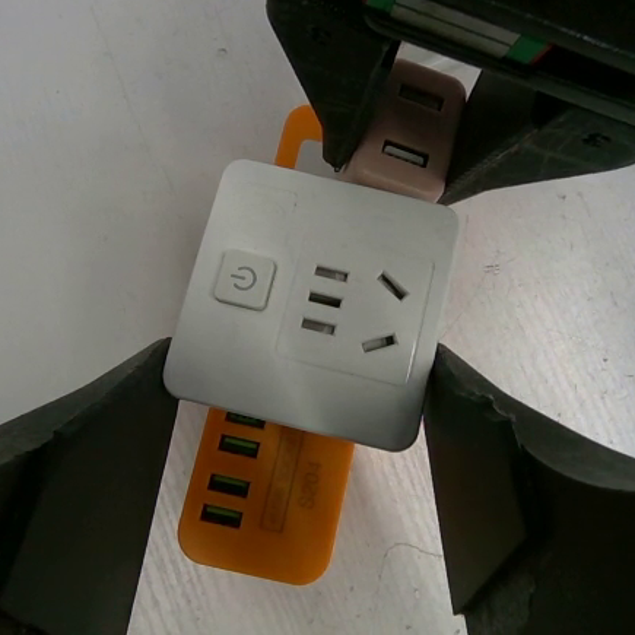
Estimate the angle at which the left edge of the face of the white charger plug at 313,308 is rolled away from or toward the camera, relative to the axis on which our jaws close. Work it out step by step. Normal (right, down, forward): x=0.02, y=-0.15, z=-0.99
Line between the fingertips: x=1.00, y=0.01, z=-0.01
Result: 2 deg toward
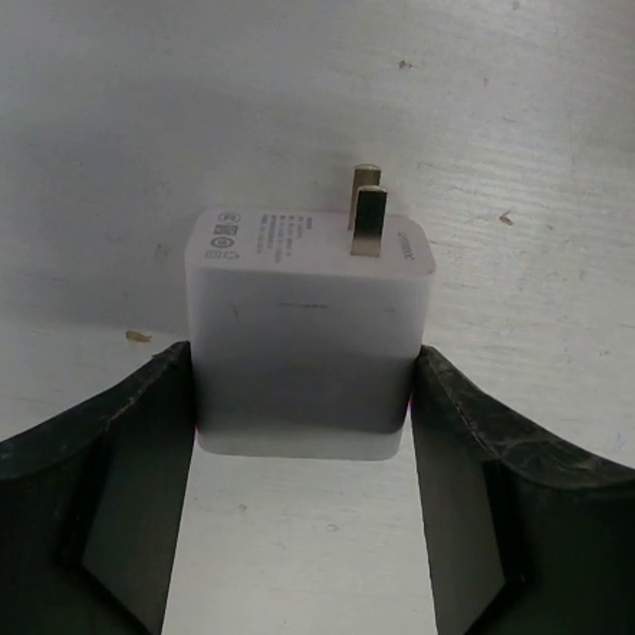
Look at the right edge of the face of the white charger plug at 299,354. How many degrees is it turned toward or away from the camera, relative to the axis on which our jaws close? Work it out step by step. Normal (right, down, forward): x=0.00, y=0.54, z=-0.84
Line between the fingertips: x=1.00, y=0.00, z=-0.03
Result: 1 deg away
